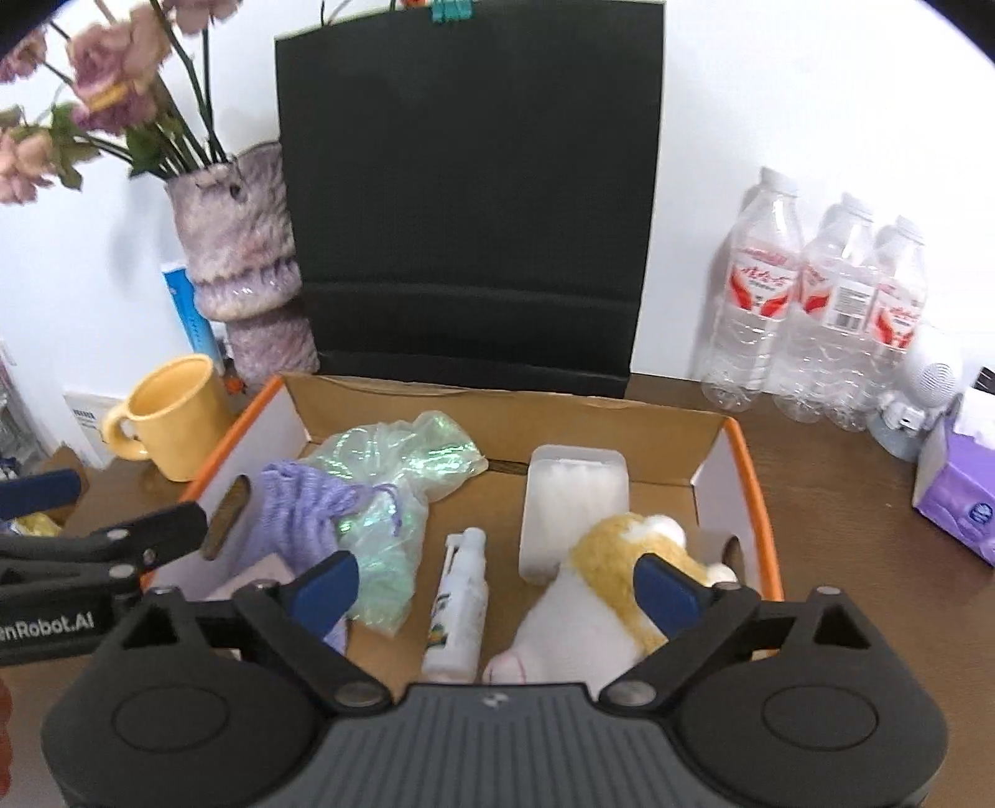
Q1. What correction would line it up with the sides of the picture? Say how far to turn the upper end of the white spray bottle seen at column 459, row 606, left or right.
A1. Turn it left by 7 degrees.

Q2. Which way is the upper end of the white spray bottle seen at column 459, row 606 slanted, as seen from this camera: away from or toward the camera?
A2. Away from the camera.

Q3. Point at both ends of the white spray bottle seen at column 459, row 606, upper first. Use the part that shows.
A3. column 470, row 526 and column 449, row 684

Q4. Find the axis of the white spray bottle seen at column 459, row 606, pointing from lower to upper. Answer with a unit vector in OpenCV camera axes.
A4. (0.05, -0.50, 0.86)

